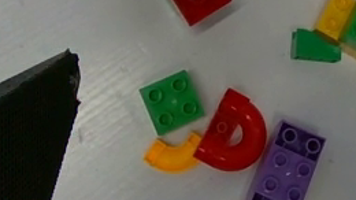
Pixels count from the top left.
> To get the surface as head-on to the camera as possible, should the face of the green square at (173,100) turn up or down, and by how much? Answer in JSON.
{"turn": "down", "degrees": 5}
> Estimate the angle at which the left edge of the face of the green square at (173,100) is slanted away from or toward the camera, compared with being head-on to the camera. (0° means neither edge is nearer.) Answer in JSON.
{"direction": "toward", "degrees": 1}
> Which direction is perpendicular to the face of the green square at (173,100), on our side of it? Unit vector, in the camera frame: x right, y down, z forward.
(0.03, -0.09, -1.00)
